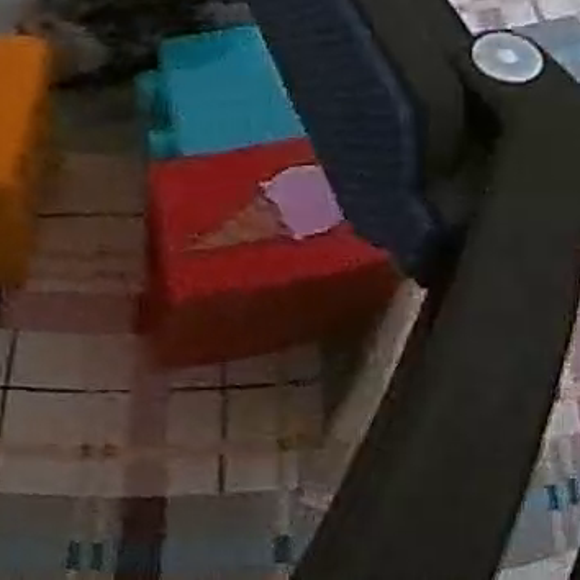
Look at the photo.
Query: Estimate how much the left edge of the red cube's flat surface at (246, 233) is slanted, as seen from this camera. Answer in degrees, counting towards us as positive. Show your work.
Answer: Normal (right, down, forward): x=0.12, y=-0.45, z=-0.88
Result: 5
